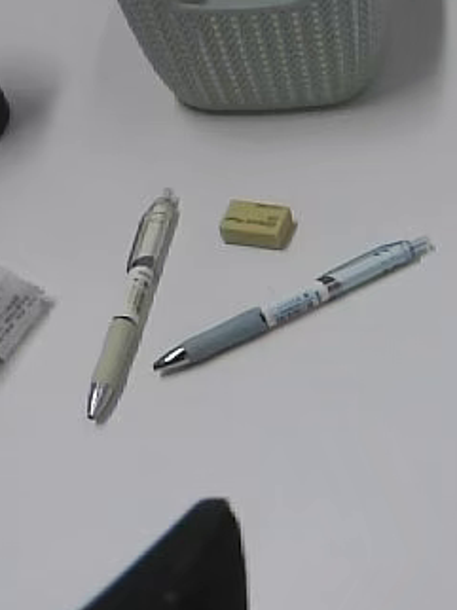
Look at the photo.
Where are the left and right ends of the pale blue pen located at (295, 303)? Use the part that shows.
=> (156, 371) and (428, 237)
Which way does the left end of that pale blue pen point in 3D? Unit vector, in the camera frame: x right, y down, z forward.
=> [-0.89, 0.44, -0.13]
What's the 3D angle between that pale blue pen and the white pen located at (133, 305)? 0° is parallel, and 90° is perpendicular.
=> 55°
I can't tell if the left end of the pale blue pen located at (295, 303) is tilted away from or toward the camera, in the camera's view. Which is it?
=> toward
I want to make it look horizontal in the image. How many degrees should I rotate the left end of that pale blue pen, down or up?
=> turn it 26° up
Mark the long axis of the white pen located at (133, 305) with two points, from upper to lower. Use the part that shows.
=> (170, 189) and (96, 421)
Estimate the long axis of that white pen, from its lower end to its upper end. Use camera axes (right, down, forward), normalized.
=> [0.18, -0.75, 0.64]
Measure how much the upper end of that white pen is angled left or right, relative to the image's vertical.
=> 18° right
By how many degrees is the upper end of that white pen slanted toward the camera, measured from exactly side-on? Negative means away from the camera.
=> -39
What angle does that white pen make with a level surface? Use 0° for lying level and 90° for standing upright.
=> 0°
